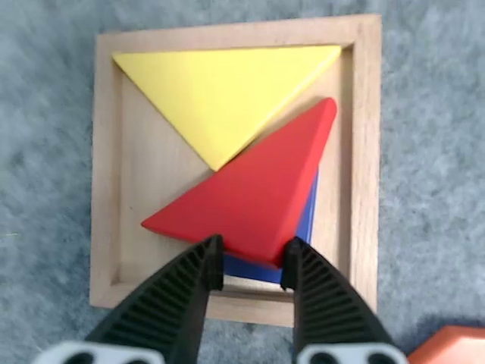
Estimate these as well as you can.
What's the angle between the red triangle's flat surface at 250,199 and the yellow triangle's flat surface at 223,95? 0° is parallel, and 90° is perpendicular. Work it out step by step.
Normal (right, down, forward): [-0.43, -0.40, -0.81]
Other normal: [-0.21, -0.01, -0.98]
Result: 28°
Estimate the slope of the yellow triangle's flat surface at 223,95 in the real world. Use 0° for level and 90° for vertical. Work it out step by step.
Normal (right, down, forward): [-0.21, -0.01, -0.98]
Up: [-0.21, -0.01, -0.98]
Result: 0°
